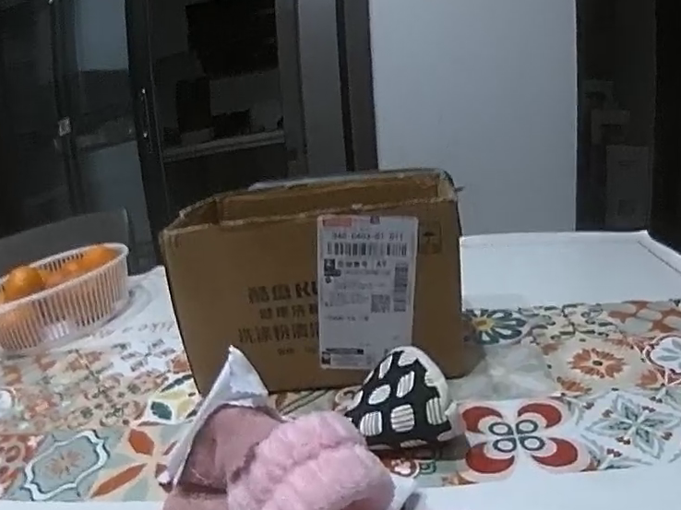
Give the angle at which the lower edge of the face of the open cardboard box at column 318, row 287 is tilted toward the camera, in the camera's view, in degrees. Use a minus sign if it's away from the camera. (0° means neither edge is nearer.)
-21
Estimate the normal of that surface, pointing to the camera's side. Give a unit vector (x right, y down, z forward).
[-0.09, 0.29, -0.95]
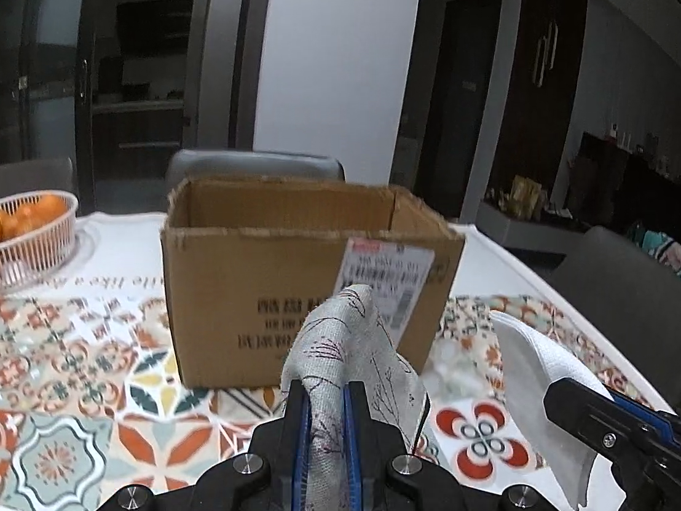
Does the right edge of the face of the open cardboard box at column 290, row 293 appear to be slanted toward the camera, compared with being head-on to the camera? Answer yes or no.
no
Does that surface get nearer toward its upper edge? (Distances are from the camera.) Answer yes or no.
yes
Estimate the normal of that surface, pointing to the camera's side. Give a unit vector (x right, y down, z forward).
[0.25, 0.45, -0.86]
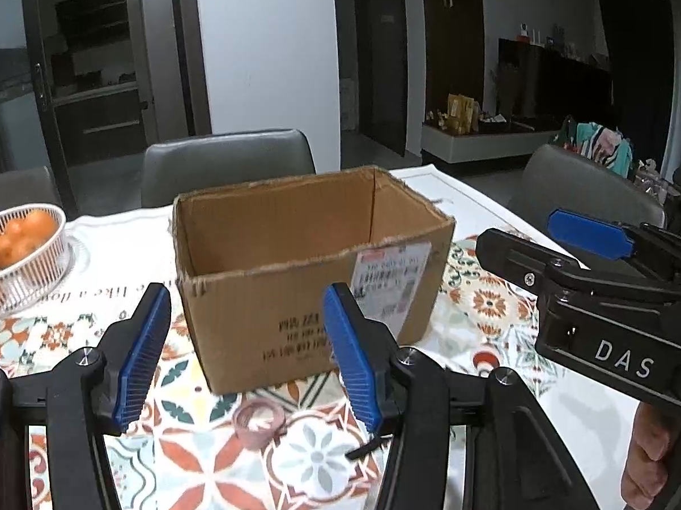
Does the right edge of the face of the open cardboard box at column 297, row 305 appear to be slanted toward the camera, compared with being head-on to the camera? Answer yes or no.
no
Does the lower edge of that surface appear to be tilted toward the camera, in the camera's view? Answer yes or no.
no
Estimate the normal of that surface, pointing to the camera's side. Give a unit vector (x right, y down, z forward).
[0.41, 0.55, -0.73]
